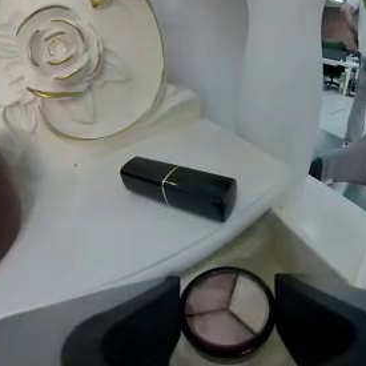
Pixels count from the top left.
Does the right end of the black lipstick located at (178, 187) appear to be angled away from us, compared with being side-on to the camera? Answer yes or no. no
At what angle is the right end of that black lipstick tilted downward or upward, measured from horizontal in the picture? downward by 18°
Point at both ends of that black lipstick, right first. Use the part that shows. (233, 205) and (120, 168)
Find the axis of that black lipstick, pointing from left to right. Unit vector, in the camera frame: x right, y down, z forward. [0.83, 0.26, -0.49]
